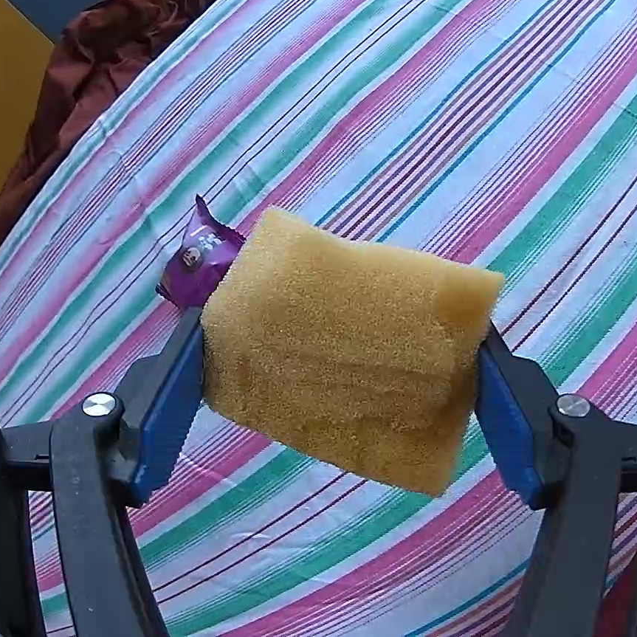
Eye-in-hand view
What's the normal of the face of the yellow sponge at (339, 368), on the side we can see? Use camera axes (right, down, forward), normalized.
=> (-0.22, 0.22, -0.95)
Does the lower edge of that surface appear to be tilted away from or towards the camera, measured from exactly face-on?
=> Away
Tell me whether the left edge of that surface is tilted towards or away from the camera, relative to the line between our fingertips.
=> Away
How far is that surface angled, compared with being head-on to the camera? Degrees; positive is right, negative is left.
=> -10
